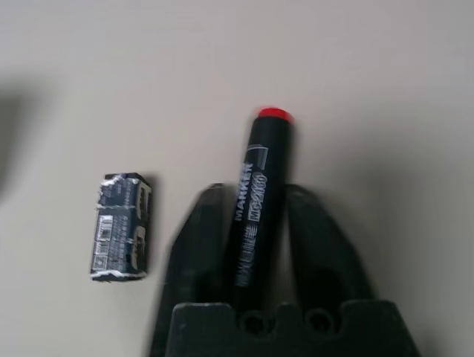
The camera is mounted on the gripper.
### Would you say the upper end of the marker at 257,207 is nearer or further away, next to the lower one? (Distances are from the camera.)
Further away.

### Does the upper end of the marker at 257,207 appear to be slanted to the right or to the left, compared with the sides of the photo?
To the right.

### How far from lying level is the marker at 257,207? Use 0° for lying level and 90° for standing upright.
2°.

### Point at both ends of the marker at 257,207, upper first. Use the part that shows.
274,107 and 239,311

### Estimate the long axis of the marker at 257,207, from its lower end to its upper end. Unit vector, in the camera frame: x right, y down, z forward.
[0.19, -0.95, 0.26]

